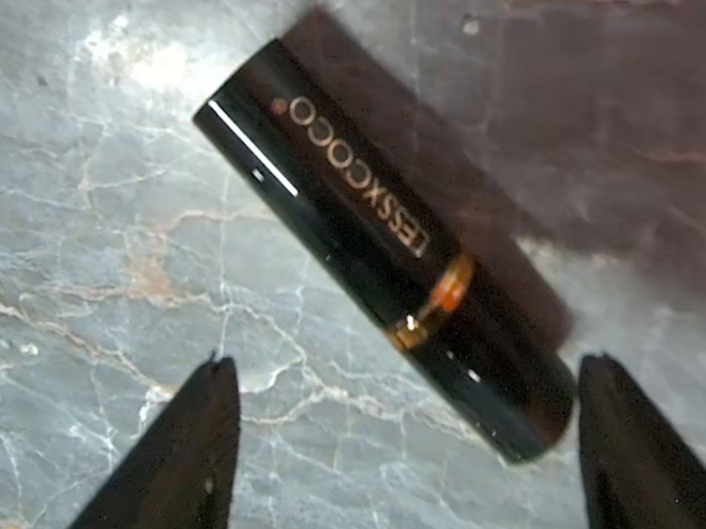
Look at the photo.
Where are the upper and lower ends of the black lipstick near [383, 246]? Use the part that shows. [230, 77] and [558, 439]
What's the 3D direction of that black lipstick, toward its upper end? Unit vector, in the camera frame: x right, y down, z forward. [-0.70, -0.68, -0.24]
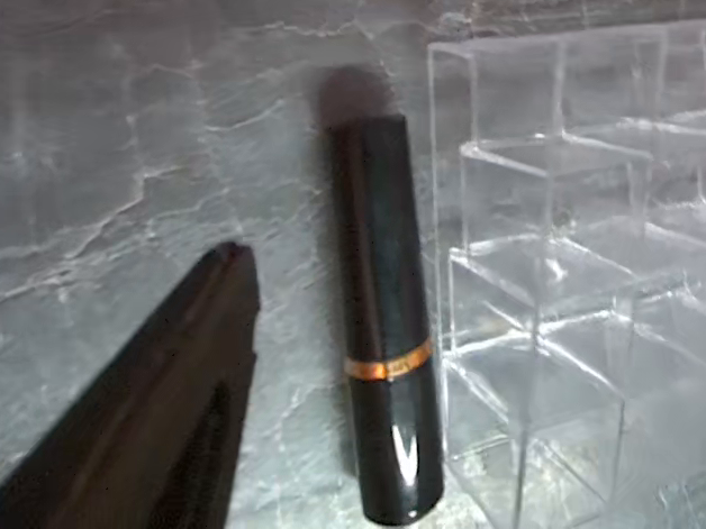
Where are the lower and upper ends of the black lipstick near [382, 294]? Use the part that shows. [403, 526] and [365, 105]
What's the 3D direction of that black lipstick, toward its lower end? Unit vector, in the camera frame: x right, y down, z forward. [0.14, 0.95, 0.28]
